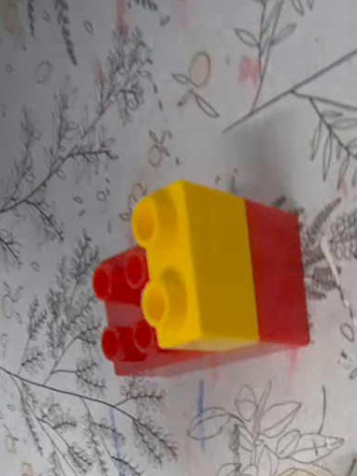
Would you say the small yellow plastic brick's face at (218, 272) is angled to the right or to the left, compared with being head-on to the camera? right
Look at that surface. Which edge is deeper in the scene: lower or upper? upper
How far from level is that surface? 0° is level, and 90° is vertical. 89 degrees
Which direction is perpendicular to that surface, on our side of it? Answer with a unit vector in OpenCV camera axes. [0.62, -0.27, -0.74]
